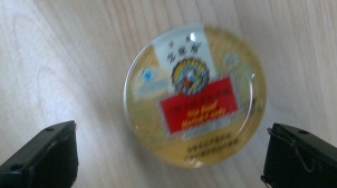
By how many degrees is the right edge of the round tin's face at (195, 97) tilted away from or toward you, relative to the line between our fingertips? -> 4 deg away
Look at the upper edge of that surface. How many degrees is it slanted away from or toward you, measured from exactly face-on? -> 6 deg toward
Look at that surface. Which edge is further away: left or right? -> right
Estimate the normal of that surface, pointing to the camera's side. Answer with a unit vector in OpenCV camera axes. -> (0.16, 0.09, -0.98)
